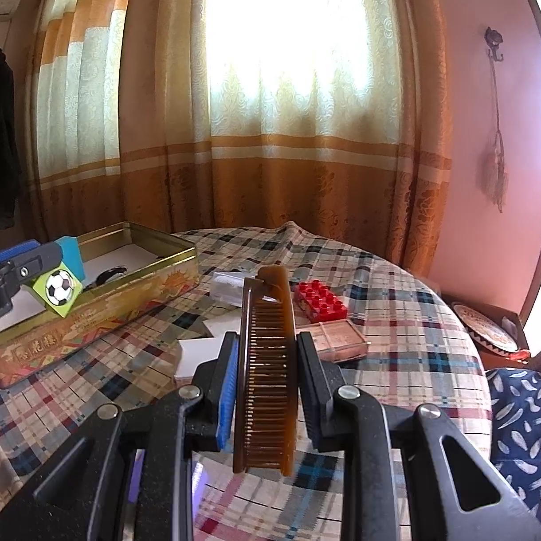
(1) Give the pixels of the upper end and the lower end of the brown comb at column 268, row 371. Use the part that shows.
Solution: column 269, row 266 and column 266, row 475
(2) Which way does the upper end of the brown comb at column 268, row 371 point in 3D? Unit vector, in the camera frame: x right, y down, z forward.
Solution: x=0.01, y=-0.71, z=0.71
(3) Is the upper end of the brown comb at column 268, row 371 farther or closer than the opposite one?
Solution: Farther
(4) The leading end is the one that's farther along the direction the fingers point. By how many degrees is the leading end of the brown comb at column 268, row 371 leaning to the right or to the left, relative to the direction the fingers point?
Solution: Right by 1 deg
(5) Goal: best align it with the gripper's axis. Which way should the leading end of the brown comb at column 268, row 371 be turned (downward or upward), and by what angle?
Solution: Turn it down by 30 deg
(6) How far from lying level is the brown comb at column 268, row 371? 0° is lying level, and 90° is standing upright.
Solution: 19 deg
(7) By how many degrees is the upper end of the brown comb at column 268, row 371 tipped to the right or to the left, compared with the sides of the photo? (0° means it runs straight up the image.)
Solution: Right by 1 deg
